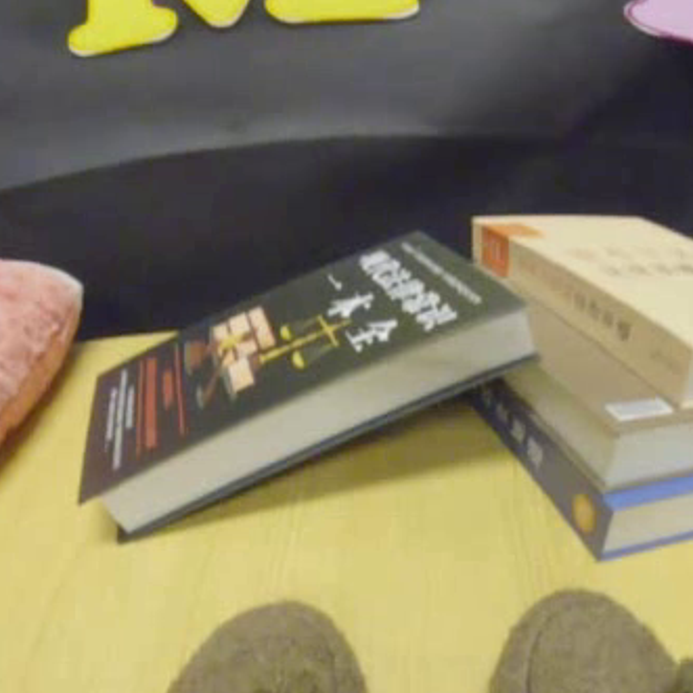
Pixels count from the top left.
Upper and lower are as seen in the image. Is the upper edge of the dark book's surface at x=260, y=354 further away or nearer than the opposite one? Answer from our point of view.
further away

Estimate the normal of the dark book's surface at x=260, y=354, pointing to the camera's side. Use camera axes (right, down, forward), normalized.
[-0.37, -0.78, -0.50]

